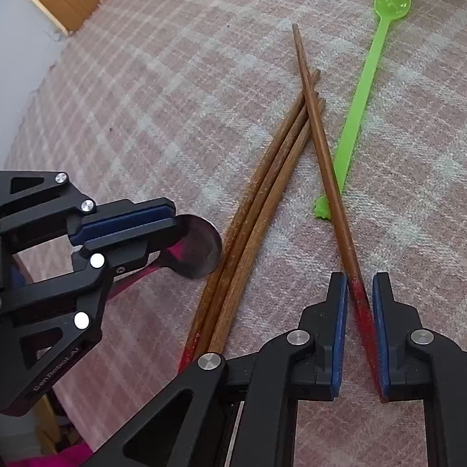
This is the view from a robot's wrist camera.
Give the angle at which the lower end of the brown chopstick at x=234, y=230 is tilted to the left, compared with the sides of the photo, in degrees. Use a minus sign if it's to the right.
23
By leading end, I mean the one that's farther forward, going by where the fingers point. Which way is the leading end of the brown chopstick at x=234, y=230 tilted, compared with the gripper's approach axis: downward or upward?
upward
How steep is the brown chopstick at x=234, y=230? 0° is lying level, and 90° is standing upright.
1 degree
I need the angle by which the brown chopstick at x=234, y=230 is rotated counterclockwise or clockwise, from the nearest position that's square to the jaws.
clockwise by 25 degrees
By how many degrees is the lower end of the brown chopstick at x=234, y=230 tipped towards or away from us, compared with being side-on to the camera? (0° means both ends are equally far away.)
away from us by 5 degrees
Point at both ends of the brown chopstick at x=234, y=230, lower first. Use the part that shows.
x=183, y=372 and x=304, y=93
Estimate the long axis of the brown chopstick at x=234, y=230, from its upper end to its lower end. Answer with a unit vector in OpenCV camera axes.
x=-0.41, y=0.91, z=0.07
